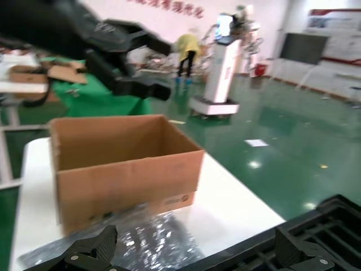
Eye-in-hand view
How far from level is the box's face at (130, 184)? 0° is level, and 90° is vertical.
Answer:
90 degrees.
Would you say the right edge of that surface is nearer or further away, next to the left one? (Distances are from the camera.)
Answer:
Further away.
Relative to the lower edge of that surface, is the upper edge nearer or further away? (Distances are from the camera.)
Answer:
Nearer.
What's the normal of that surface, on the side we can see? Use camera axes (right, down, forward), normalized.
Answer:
[0.48, 0.44, -0.76]
